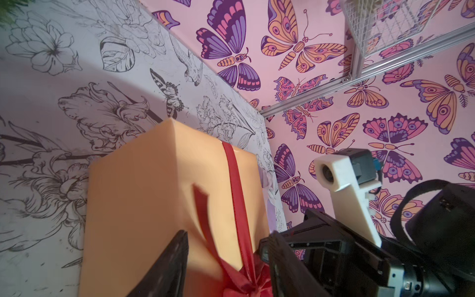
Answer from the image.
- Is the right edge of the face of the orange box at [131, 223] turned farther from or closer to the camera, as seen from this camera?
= Closer.
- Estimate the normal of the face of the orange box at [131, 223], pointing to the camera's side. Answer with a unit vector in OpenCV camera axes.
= [-0.41, -0.17, -0.89]
